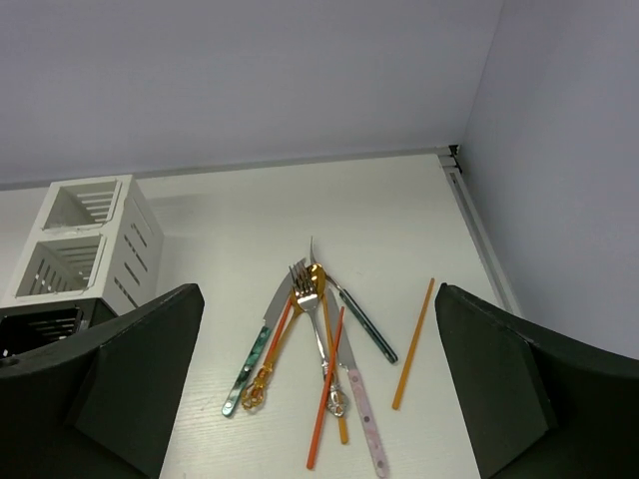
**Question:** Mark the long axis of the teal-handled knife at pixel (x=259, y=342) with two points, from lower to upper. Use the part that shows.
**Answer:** (x=225, y=416) and (x=291, y=274)

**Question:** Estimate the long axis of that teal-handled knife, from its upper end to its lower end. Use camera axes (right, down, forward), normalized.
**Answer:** (-0.32, 0.74, -0.60)

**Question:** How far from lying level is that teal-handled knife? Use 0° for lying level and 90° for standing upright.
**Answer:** 2°

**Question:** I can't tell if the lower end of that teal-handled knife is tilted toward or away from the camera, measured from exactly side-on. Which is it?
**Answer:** toward the camera

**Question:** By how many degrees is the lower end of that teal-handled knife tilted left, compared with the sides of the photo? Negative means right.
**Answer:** 25

